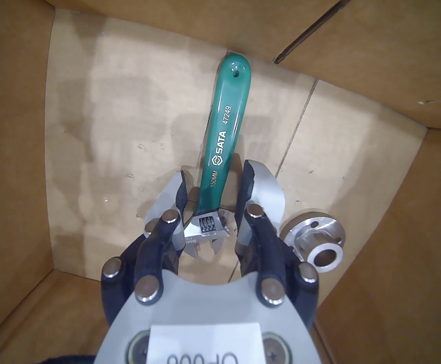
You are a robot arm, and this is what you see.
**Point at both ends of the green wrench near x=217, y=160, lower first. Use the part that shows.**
x=199, y=258 and x=236, y=54

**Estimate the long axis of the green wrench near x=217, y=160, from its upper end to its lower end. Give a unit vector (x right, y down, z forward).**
(-0.19, 0.91, 0.36)

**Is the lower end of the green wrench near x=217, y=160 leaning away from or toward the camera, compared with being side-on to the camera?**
Away

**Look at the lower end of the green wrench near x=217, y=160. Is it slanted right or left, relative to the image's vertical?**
Left

